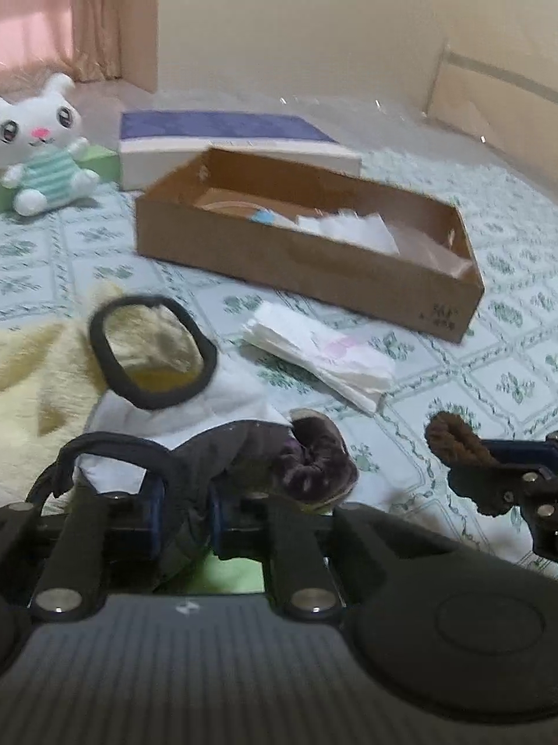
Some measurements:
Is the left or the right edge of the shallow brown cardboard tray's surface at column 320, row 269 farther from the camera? Left
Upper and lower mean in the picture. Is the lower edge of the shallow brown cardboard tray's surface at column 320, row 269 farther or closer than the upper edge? Farther
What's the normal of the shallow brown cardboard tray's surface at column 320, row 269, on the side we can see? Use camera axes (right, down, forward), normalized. x=-0.24, y=0.65, z=-0.72
